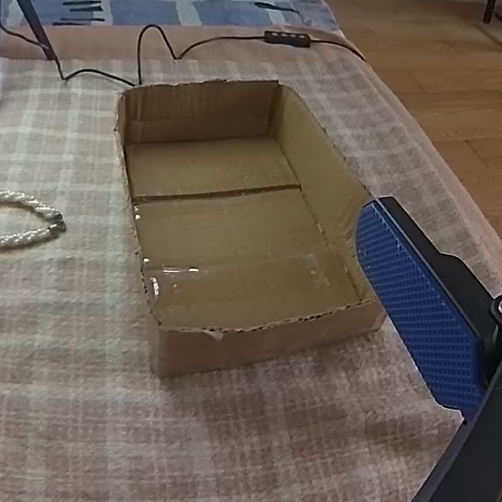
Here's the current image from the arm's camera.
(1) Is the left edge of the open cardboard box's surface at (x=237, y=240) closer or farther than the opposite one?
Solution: closer
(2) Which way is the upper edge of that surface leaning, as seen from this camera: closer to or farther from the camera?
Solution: farther
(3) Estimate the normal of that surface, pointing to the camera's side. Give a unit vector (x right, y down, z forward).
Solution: (0.16, -0.65, -0.75)
